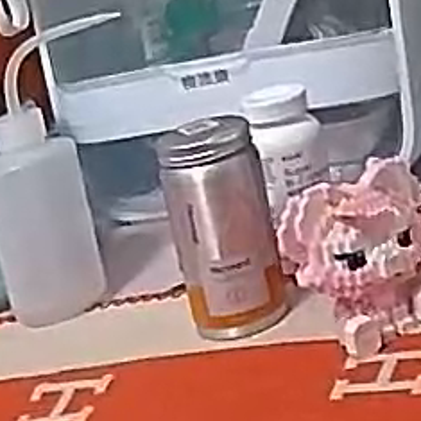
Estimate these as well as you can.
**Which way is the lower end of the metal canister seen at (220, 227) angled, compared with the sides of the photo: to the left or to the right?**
To the right

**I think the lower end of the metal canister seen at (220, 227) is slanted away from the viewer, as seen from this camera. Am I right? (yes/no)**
Yes

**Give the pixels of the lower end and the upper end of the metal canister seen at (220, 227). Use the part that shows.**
(243, 334) and (200, 120)

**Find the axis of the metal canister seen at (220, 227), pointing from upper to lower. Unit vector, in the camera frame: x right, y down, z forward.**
x=0.21, y=0.95, z=0.24

